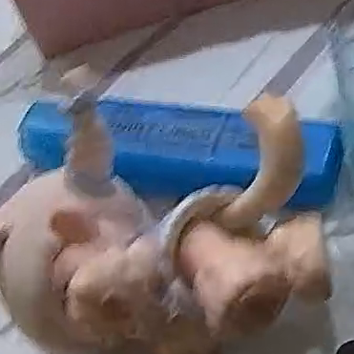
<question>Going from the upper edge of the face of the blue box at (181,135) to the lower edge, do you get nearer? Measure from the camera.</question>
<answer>Yes.</answer>
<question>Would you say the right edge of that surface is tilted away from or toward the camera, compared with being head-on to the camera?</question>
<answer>Toward the camera.</answer>
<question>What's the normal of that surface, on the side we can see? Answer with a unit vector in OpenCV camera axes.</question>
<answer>(-0.33, -0.60, -0.73)</answer>
